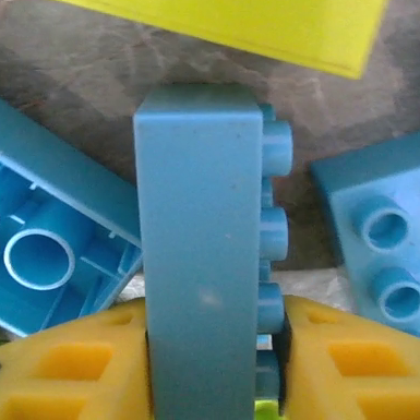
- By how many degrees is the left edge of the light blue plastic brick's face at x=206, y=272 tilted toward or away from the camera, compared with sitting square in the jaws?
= 1° toward the camera
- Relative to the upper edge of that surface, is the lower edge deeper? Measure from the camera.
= yes
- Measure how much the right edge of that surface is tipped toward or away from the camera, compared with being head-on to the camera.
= 0°
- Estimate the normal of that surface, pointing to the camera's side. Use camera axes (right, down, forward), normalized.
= (0.00, 0.39, -0.92)
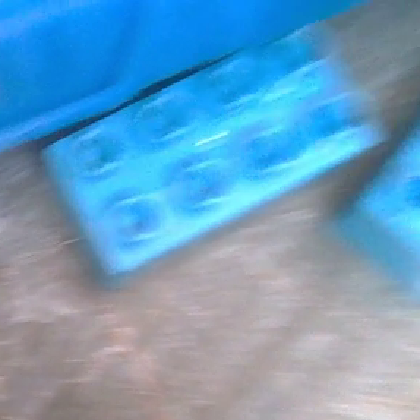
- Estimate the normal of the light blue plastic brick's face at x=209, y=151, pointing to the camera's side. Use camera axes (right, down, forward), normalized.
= (0.32, -0.28, -0.91)
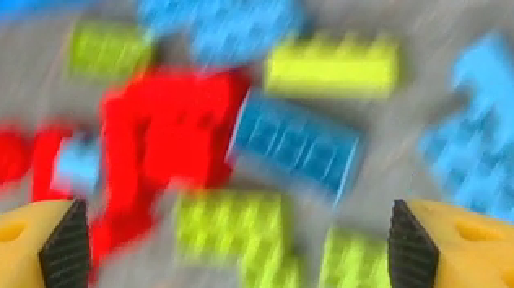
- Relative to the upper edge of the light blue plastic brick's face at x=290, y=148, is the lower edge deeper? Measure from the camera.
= yes
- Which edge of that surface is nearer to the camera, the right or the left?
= the right edge
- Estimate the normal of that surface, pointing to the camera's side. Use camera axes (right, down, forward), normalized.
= (-0.43, 0.21, -0.88)
